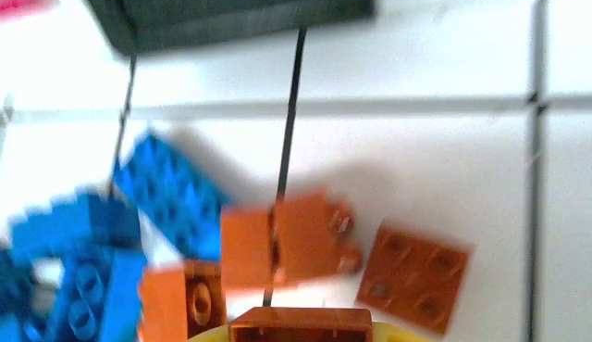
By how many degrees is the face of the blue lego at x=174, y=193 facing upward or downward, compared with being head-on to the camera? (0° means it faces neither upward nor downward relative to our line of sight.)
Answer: Upward by 16 degrees
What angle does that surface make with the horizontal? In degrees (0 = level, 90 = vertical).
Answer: 1 degree
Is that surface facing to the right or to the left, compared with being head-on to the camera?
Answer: To the left
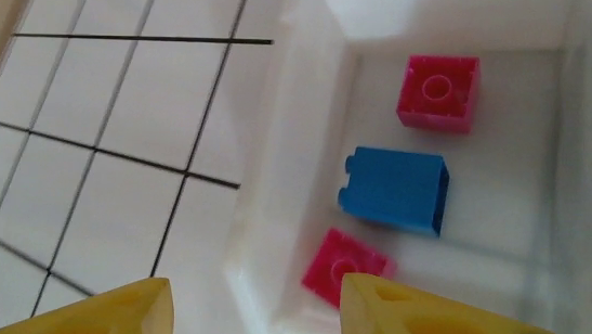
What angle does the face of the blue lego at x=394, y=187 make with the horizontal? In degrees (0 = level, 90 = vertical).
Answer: 1 degree
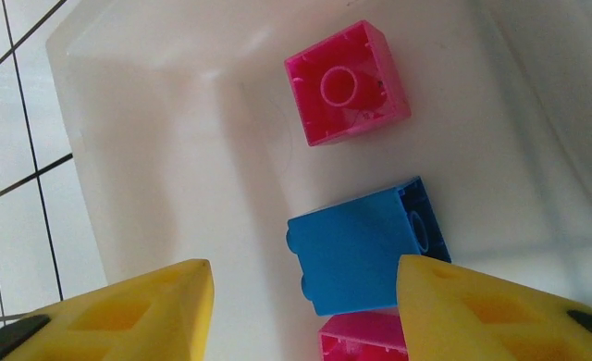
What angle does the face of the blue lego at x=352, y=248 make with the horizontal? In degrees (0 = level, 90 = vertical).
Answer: 2 degrees
